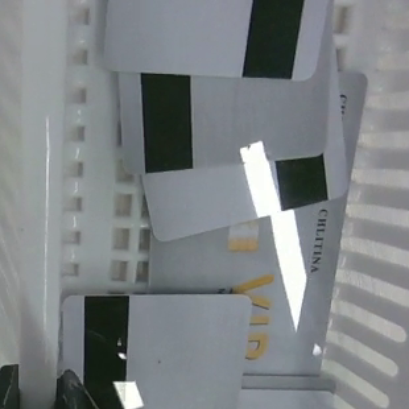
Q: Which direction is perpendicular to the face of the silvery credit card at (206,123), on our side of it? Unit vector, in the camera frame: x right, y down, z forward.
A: x=0.29, y=0.16, z=-0.95
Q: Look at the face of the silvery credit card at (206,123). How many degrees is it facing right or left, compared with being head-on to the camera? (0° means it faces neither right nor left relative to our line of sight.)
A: Right by 17°
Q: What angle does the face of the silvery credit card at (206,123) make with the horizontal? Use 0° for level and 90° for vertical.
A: 3°
